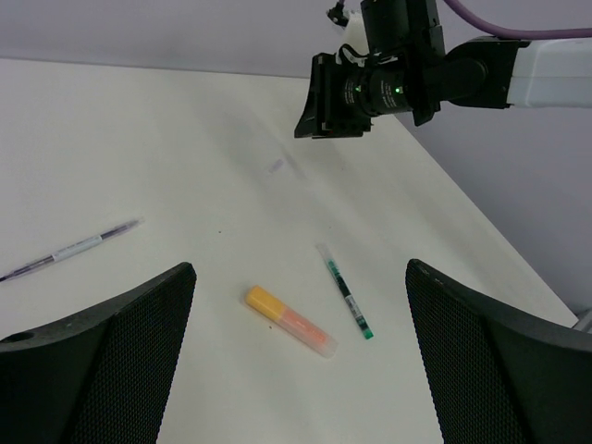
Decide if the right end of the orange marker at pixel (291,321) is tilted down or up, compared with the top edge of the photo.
Down.
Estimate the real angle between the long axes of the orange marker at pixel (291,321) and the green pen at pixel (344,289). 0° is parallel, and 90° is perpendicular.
42 deg.
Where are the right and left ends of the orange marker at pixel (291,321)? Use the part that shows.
(335,351) and (249,292)
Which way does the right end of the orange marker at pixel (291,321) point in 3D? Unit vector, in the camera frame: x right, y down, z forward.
x=0.82, y=0.58, z=0.02
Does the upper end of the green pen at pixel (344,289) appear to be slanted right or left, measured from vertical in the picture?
Left.
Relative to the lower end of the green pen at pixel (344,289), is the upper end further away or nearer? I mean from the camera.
Further away.
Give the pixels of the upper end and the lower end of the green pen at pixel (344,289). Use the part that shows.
(320,243) and (369,338)
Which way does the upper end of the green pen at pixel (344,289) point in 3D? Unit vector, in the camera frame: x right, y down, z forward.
x=-0.38, y=-0.77, z=0.52
